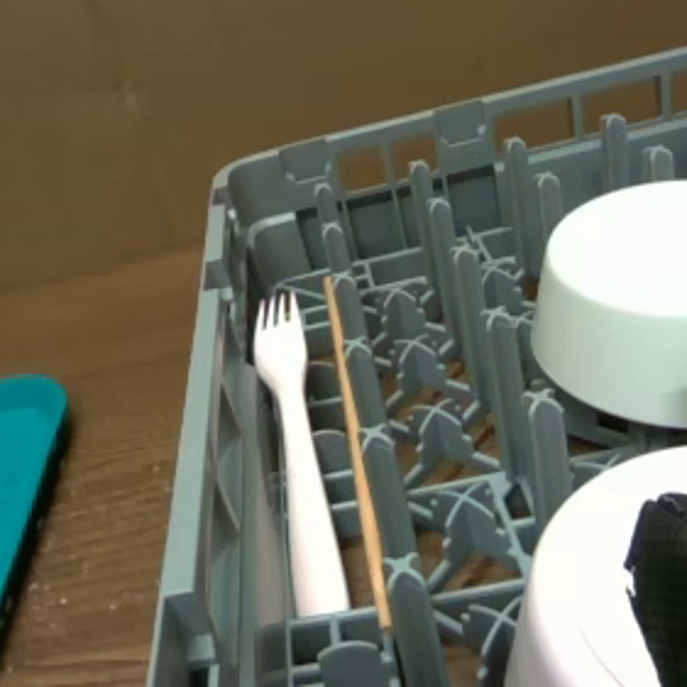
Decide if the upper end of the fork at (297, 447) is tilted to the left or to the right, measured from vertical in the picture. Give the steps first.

Ends: upper (270, 296); lower (326, 613)
Result: to the left

